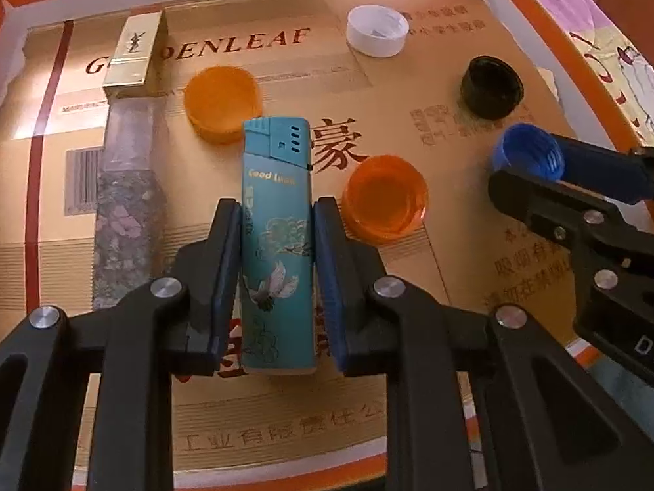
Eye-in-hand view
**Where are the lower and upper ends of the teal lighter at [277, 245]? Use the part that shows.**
[277, 373] and [277, 117]

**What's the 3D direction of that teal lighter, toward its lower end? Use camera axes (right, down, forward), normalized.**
(0.05, 0.97, -0.23)

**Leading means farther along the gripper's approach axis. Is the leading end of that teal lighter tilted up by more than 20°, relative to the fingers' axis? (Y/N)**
Y

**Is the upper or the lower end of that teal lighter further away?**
Upper

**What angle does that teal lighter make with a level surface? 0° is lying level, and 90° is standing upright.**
6°

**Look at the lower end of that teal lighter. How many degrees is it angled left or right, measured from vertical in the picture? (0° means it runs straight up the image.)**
0°

